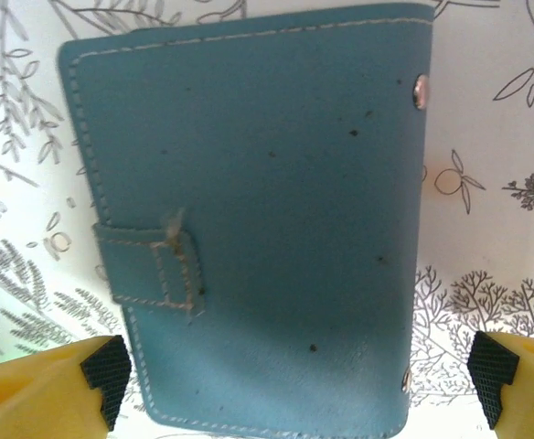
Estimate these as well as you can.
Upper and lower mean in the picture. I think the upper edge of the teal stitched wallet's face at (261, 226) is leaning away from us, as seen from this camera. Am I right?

no

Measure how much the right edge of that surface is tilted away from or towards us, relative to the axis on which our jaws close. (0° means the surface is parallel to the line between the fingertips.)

towards by 8 degrees

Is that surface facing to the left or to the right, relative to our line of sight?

left

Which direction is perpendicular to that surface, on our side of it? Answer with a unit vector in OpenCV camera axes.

[-0.21, 0.31, -0.93]

